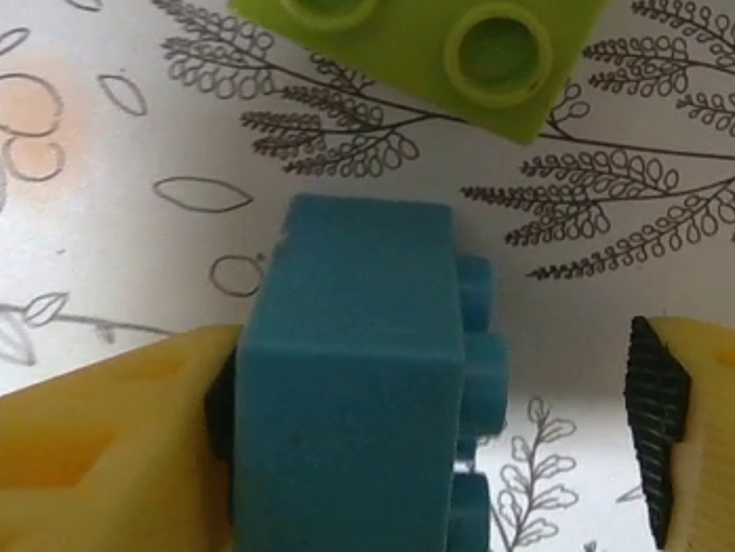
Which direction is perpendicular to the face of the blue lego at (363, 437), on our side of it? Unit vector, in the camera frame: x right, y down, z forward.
(-0.08, 0.48, -0.88)
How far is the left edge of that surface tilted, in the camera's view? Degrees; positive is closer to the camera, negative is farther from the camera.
-6
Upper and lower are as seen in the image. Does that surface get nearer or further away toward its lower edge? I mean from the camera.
further away
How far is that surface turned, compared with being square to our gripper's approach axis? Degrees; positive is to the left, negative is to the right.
1
